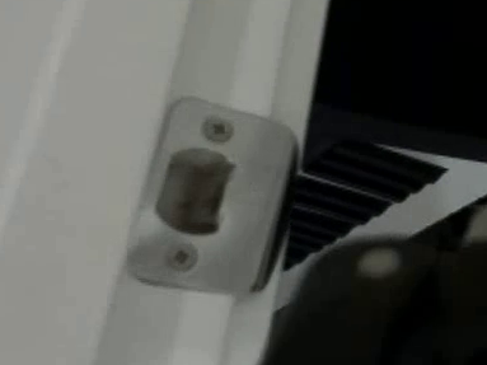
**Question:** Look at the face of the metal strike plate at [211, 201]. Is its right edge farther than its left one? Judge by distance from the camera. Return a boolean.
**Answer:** True

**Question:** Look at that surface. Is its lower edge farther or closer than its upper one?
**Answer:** Closer.

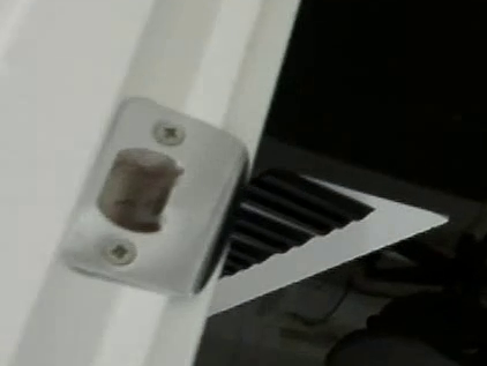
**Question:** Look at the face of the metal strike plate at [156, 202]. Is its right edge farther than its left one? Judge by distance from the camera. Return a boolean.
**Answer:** True

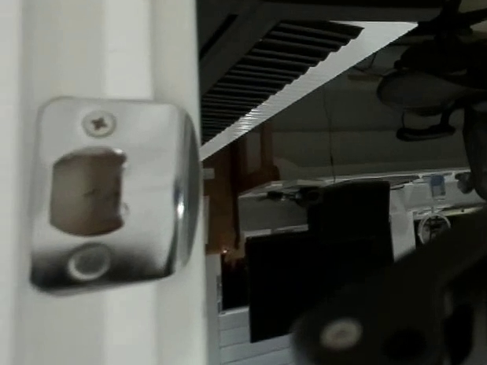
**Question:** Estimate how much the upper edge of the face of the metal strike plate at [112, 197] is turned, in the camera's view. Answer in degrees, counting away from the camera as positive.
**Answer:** 5

